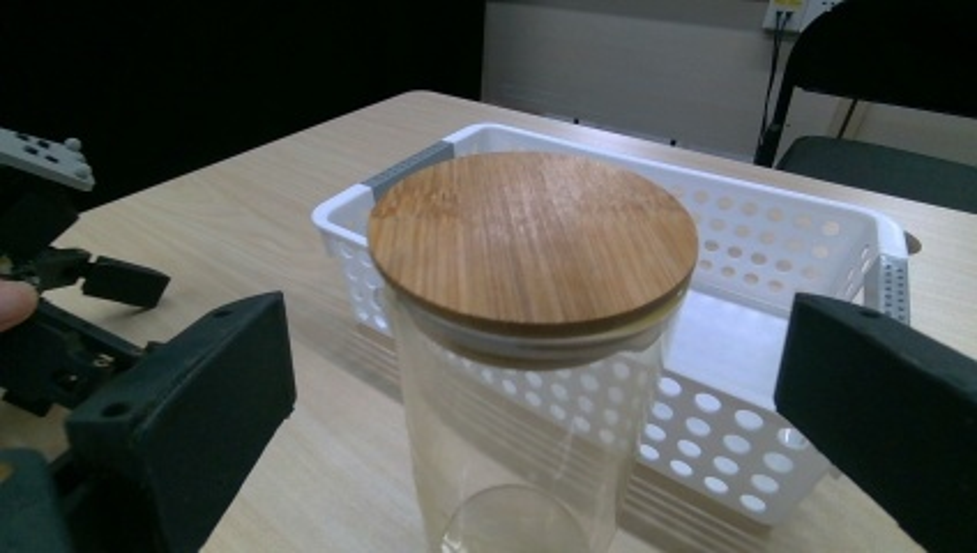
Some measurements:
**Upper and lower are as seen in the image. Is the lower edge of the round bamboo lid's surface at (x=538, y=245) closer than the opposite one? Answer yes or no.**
Yes

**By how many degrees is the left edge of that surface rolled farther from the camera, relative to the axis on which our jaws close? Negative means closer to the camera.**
1

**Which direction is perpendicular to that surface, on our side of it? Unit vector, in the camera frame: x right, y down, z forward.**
x=-0.01, y=-0.80, z=-0.61

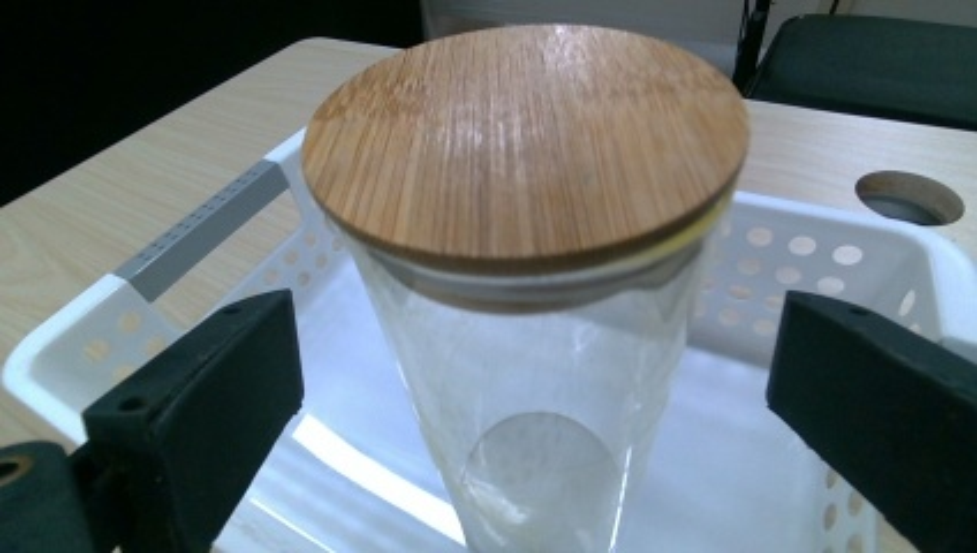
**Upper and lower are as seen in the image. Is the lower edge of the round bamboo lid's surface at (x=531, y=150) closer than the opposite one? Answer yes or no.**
Yes

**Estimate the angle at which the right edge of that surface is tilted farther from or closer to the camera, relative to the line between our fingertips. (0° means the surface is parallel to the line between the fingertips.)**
6° closer to the camera

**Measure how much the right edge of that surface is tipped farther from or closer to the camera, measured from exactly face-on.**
4° closer to the camera

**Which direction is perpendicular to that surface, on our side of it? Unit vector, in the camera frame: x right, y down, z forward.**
x=-0.10, y=-0.68, z=-0.72

